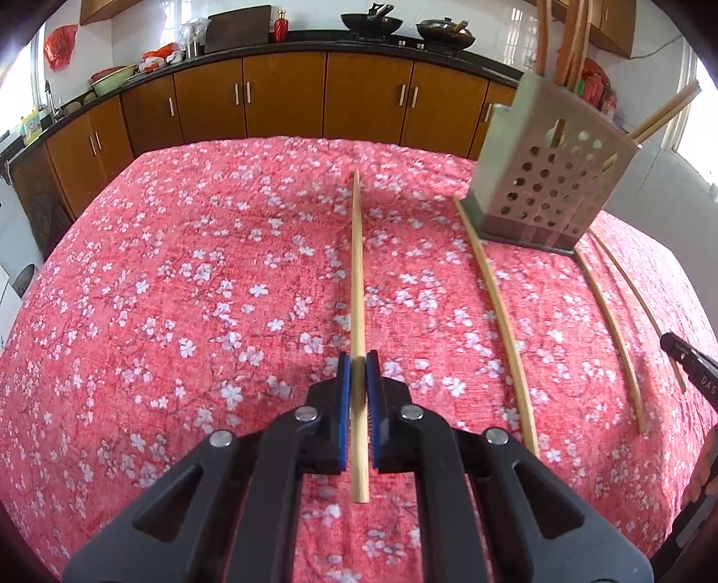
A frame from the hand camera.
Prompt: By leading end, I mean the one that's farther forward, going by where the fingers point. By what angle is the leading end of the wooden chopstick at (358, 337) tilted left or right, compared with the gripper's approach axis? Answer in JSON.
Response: {"direction": "none", "degrees": 0}

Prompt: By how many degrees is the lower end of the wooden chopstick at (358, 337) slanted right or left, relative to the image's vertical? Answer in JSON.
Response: {"direction": "right", "degrees": 1}

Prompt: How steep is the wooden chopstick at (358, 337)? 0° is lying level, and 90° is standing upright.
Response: 2 degrees.

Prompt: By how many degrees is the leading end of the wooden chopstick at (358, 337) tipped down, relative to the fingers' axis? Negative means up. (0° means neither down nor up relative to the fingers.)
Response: -35

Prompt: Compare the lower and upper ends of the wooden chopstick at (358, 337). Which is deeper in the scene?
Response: Upper.

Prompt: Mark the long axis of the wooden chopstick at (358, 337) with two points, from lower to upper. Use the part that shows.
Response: (359, 503) and (356, 169)

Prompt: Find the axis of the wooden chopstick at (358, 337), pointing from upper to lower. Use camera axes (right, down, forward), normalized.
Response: [0.01, 0.77, -0.64]

